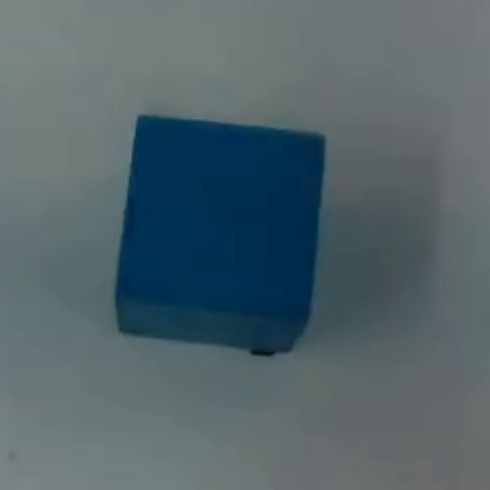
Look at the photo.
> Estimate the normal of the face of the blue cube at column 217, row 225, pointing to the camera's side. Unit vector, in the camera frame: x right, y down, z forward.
[0.04, -0.28, -0.96]
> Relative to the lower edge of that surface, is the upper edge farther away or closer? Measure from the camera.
Farther away
